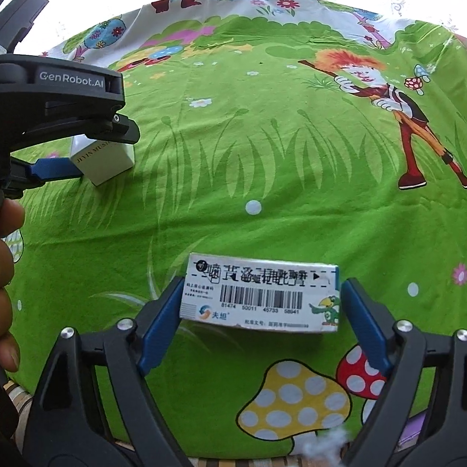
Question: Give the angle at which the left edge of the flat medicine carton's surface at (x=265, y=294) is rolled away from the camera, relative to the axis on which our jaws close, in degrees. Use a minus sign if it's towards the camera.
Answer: -1

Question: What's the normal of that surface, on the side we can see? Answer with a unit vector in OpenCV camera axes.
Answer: [-0.12, -0.35, -0.93]

